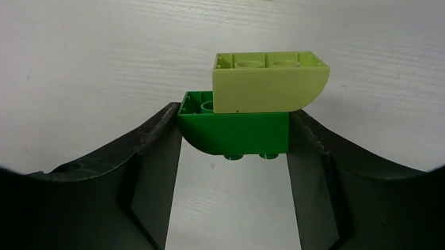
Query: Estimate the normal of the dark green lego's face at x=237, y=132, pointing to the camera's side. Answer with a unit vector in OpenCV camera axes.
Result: (-0.04, 0.46, -0.89)
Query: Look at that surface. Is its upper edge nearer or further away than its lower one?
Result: Nearer.
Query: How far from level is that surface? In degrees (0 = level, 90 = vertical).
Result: 23 degrees.
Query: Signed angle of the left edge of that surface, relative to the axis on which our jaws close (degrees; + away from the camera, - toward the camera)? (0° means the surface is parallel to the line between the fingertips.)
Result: 0
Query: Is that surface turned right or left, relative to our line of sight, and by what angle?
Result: 0 degrees.
